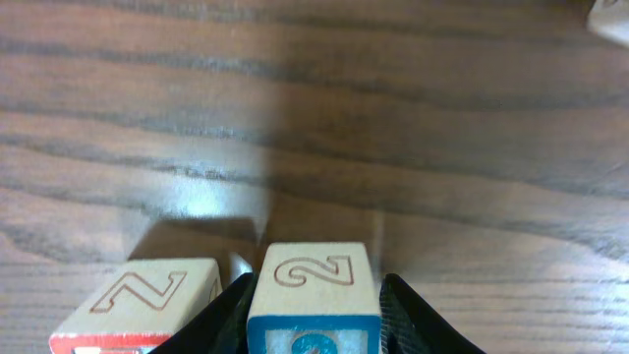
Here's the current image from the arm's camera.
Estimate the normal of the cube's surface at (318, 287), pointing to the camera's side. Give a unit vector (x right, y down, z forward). (-0.02, -0.93, -0.37)
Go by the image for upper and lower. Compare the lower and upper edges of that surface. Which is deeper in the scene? upper
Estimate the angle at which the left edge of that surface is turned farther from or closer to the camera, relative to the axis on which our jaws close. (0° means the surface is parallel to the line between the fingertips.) farther by 1°
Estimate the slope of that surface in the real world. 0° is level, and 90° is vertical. 86°
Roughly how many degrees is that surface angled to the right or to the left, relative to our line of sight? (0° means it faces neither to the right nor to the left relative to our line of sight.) left by 1°
